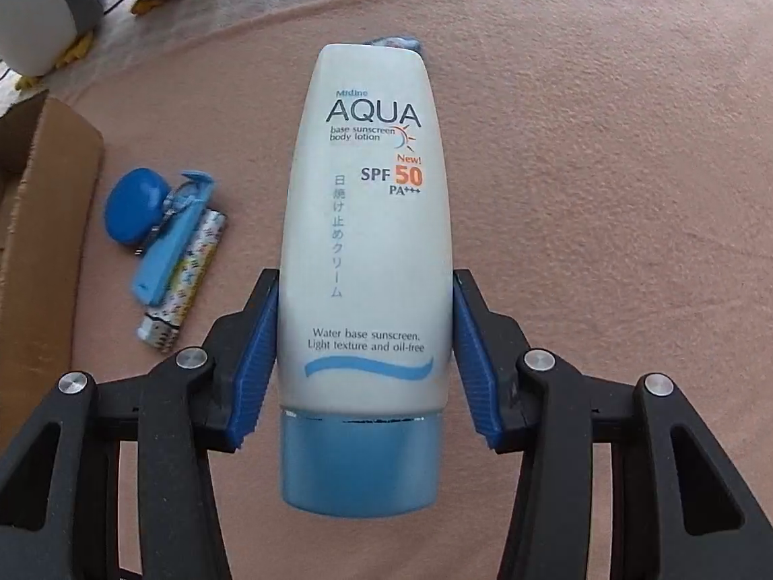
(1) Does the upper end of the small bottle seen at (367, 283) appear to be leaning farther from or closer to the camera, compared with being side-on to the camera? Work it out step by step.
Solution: Ends: upper (376, 45); lower (355, 517)
Axis, lower to upper (right, down, forward): [0.03, -0.99, 0.15]
Result: farther from the camera
